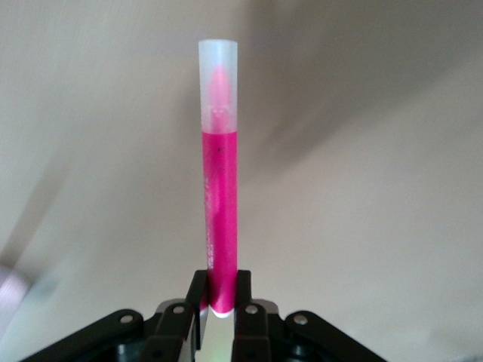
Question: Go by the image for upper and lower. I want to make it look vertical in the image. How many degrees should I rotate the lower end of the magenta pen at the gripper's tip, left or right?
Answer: turn it 1 degree left

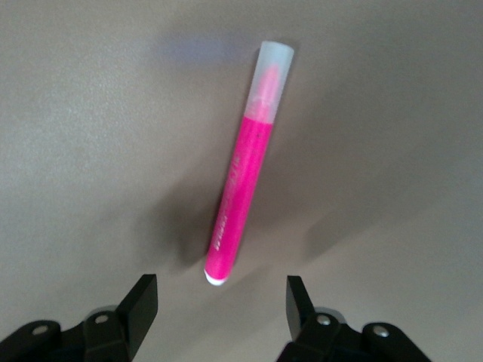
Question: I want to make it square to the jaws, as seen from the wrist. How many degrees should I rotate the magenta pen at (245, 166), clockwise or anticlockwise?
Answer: turn it 15 degrees anticlockwise

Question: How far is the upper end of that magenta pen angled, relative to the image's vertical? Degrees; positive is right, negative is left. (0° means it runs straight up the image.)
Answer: 15

